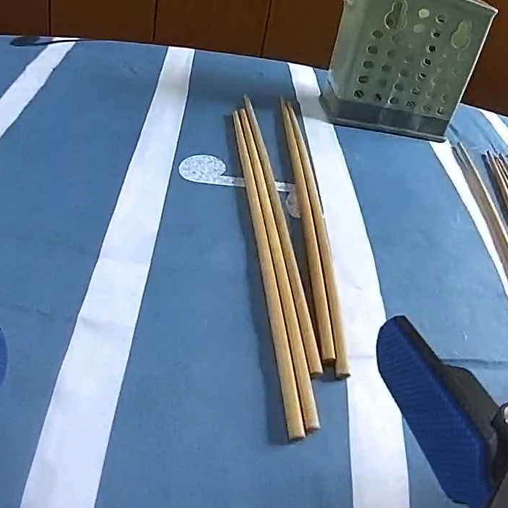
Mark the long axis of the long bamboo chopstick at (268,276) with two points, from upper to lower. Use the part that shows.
(235,112) and (296,440)

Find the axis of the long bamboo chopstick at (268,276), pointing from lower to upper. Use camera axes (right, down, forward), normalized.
[-0.13, -0.73, 0.67]

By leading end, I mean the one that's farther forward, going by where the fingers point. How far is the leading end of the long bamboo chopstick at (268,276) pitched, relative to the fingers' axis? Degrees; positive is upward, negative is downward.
25

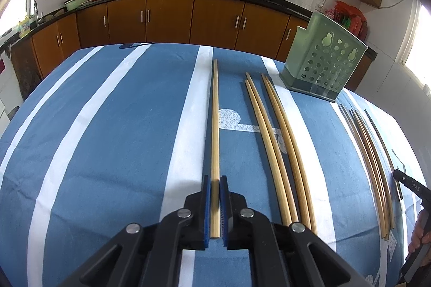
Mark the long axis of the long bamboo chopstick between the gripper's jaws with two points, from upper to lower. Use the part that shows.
(215,60) and (215,238)

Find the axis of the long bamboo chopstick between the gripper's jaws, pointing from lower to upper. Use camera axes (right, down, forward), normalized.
[0.00, -0.80, 0.61]

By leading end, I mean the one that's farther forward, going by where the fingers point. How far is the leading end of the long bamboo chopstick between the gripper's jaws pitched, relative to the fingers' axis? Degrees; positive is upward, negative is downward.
37

